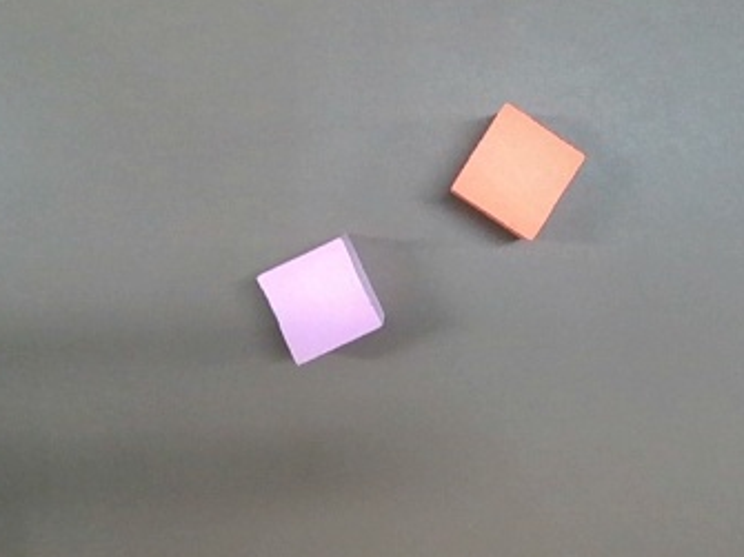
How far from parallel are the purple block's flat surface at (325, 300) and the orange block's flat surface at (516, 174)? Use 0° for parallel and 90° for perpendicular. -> 0°.
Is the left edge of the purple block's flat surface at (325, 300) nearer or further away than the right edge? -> Further away.
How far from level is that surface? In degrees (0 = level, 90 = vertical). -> 1°.
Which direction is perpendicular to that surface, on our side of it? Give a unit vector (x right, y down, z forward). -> x=-0.09, y=0.09, z=-0.99
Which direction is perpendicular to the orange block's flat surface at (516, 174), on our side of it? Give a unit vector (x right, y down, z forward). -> x=-0.09, y=0.08, z=-0.99
